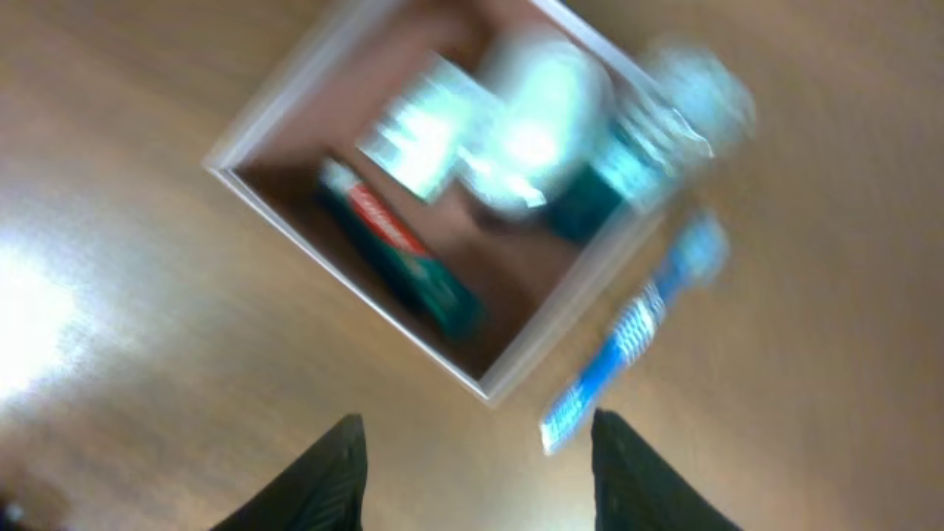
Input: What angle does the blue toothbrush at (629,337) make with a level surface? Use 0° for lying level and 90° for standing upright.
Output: 0°
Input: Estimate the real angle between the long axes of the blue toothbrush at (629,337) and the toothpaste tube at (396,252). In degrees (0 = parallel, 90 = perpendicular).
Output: 83°
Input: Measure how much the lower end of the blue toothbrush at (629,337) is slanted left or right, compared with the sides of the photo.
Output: 39° left
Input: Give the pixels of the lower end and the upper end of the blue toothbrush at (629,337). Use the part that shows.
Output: (539,447) and (723,221)
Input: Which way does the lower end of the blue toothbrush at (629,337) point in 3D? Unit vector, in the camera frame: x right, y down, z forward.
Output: x=-0.65, y=0.76, z=-0.07
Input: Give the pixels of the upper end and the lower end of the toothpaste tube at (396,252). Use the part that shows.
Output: (320,168) and (469,332)
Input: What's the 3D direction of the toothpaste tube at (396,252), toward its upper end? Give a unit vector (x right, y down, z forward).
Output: x=-0.67, y=-0.74, z=0.01
